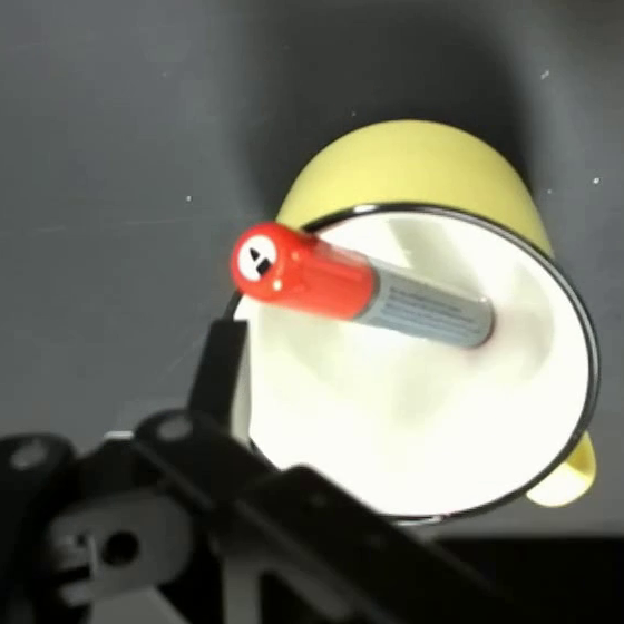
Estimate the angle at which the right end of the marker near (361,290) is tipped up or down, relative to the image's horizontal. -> down by 17 deg
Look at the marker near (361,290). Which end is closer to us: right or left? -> the left end
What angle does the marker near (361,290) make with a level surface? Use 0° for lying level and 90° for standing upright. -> 44 deg
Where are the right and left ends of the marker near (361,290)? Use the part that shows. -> (492,330) and (233,251)
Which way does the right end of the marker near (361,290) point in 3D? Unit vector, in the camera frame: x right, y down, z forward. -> [0.56, 0.14, 0.82]
